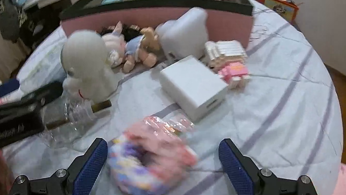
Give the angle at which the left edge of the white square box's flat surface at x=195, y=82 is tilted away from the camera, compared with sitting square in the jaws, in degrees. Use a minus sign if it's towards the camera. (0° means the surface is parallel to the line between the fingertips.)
6
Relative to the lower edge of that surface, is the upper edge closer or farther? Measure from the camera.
farther
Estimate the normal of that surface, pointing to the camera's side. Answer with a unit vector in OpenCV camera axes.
x=-0.04, y=-0.58, z=-0.81
